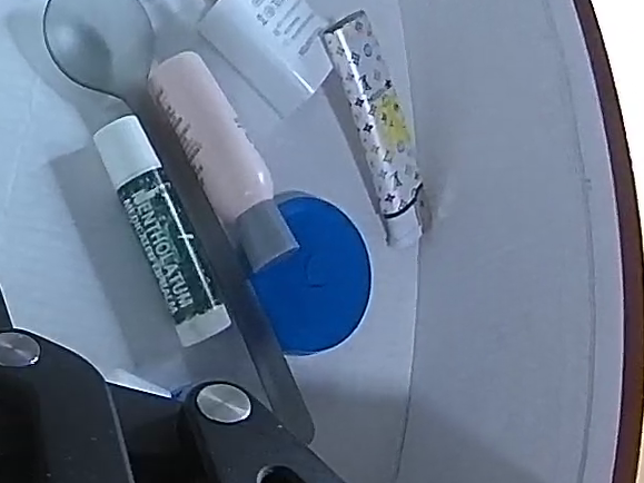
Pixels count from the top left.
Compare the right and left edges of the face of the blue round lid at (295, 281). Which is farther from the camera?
the right edge

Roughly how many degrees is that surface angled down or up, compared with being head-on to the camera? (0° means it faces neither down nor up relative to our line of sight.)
up by 14°

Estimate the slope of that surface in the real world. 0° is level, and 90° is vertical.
1°

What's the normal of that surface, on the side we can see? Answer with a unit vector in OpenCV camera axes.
x=0.57, y=-0.26, z=-0.78

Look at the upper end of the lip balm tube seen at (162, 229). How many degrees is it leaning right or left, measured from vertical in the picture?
left by 24°

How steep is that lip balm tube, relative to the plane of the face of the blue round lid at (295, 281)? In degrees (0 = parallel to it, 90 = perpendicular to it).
1°

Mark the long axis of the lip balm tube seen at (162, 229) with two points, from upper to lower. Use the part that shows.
(112, 122) and (208, 337)

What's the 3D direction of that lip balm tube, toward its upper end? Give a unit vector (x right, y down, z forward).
x=-0.46, y=-0.89, z=-0.02

